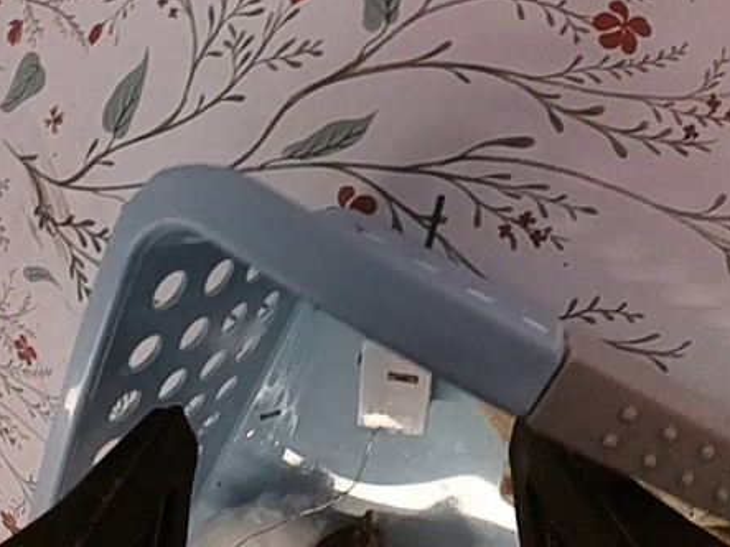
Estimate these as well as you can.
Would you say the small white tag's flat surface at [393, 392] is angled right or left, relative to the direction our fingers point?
Left.
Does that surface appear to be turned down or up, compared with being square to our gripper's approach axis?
Up.
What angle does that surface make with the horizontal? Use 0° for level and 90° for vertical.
6°.
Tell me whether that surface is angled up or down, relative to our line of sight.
Down.
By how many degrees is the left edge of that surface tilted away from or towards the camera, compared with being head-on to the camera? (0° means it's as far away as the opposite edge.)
17° away.
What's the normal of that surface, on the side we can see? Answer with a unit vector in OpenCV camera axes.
x=-0.31, y=0.29, z=-0.91
